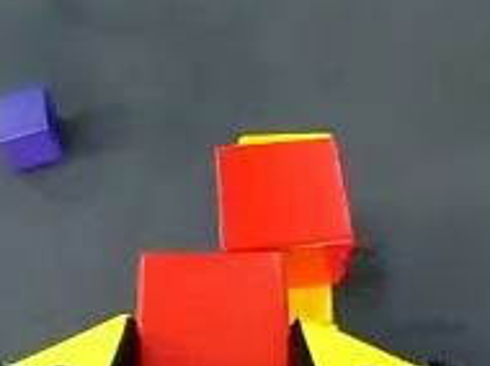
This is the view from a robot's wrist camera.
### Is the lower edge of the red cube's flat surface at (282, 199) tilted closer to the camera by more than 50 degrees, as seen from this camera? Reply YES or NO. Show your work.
Normal (right, down, forward): [-0.04, -0.48, -0.88]
Result: NO

